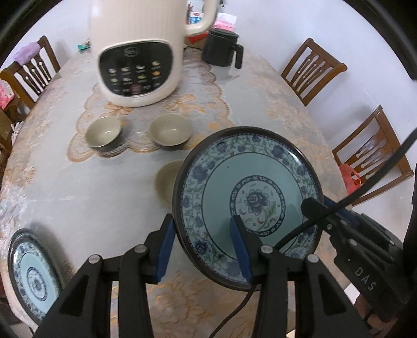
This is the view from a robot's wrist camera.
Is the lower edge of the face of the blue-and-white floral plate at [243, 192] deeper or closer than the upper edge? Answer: closer
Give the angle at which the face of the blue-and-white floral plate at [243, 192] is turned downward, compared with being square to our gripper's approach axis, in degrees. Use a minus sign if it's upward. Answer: -30
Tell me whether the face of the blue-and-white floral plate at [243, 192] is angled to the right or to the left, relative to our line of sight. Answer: right
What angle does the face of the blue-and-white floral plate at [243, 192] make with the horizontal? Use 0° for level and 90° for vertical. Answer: 10 degrees
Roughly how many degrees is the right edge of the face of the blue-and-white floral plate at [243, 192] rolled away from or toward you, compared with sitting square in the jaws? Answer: away by 6 degrees
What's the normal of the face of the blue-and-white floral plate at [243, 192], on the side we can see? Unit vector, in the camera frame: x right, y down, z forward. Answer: (0.17, -0.30, -0.94)
